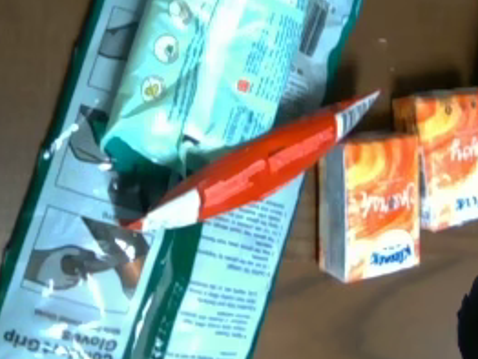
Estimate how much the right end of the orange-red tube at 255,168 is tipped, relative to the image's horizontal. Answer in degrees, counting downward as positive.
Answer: -29
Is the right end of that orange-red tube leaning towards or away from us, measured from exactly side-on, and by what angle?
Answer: 25 deg away
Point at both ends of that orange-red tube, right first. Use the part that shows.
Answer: 382,97 and 130,238
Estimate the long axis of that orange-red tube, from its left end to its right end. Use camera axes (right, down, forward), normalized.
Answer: (0.81, -0.45, 0.37)
